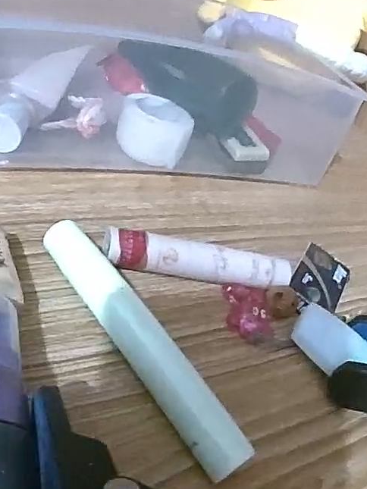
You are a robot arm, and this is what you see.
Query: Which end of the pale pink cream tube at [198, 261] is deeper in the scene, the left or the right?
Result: right
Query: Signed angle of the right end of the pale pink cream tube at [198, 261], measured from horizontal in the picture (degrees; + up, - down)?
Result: -10
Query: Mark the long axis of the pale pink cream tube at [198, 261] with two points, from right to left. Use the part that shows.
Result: [291, 278] and [104, 246]
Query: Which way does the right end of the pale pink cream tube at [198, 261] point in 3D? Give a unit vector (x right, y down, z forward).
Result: [0.92, 0.15, 0.36]
